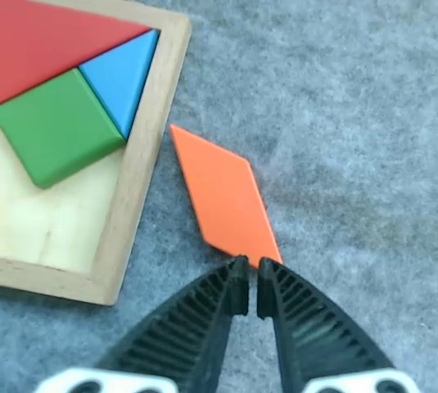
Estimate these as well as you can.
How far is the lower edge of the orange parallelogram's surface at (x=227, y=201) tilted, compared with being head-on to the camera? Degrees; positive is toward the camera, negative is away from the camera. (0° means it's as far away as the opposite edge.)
8
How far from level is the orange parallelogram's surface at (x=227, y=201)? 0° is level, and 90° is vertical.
5°.
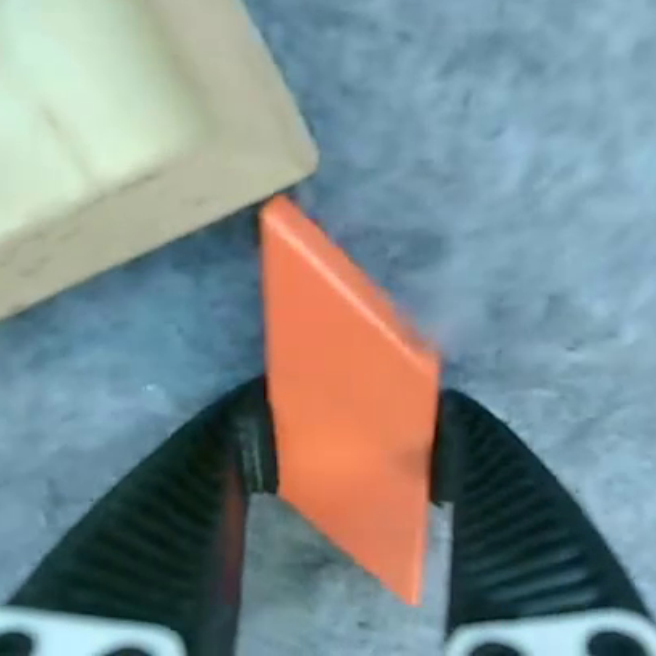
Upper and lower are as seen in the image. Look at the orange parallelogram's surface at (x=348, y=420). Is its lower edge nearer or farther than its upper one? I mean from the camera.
Farther.
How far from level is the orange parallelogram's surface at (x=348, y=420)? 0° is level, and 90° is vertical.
8°.
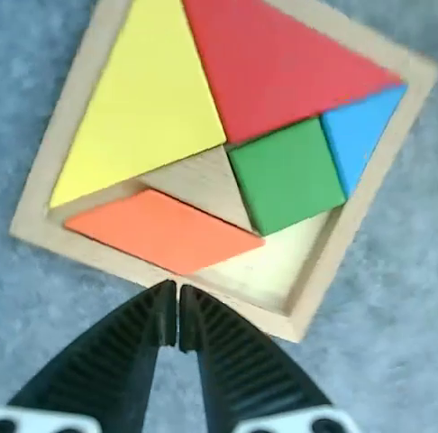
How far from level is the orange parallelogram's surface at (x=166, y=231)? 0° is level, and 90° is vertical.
2°.
